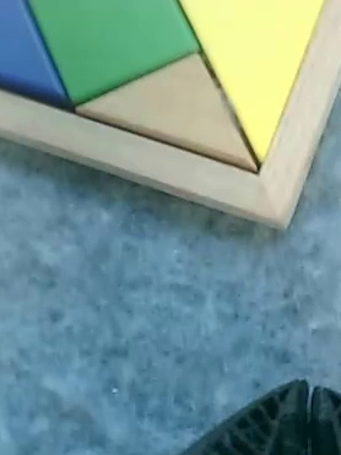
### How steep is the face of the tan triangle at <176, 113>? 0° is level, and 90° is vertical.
6°.

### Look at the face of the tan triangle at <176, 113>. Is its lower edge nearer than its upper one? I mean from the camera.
Yes.

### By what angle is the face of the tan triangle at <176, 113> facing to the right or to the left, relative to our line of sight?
14° left.

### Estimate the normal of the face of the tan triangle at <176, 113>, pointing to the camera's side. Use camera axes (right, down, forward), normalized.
x=-0.25, y=-0.18, z=-0.95

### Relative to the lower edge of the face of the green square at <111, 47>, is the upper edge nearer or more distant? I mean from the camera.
More distant.

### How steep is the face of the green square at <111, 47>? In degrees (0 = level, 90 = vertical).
0°.

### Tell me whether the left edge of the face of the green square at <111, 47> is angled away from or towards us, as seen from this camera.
Away.

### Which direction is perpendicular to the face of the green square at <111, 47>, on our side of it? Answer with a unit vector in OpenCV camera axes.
x=-0.28, y=-0.27, z=-0.92

